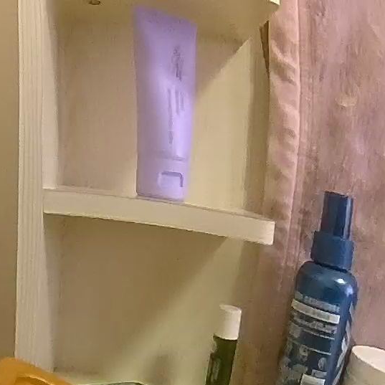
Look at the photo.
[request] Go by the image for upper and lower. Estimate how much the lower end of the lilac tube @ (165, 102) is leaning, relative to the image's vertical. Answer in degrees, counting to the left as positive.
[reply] -1
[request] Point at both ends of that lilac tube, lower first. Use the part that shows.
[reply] (164, 198) and (162, 7)
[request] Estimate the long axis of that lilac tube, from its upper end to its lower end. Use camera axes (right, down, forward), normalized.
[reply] [-0.09, 1.00, 0.03]
